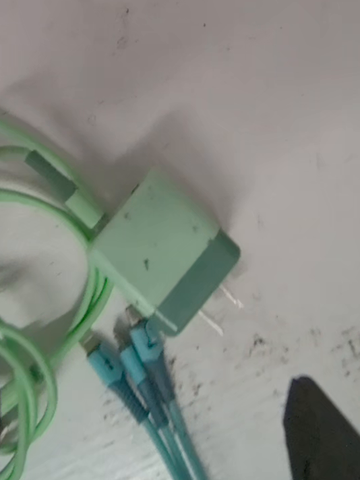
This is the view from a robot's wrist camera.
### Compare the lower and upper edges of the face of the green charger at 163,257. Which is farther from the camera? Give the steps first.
Normal (right, down, forward): (0.11, 0.14, -0.98)
Result: the lower edge

